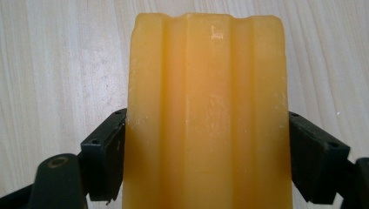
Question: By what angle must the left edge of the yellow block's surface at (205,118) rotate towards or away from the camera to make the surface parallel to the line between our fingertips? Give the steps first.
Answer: Normal (right, down, forward): [0.01, -0.14, -0.99]
Line between the fingertips: [1.00, 0.01, 0.01]
Result: 0°

